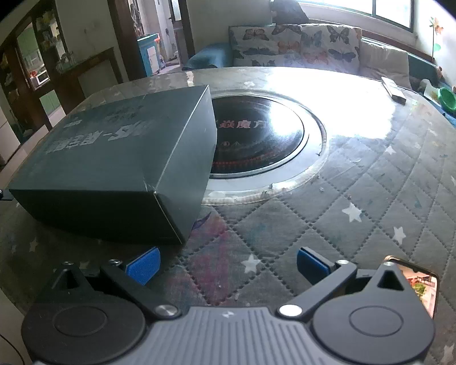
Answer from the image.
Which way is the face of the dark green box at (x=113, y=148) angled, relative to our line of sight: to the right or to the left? left
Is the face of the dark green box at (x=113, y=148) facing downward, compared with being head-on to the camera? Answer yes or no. no
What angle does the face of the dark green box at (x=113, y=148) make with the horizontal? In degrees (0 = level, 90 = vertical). 1 degree
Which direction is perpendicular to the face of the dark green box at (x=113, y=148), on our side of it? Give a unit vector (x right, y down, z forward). [-0.11, -0.69, -0.71]
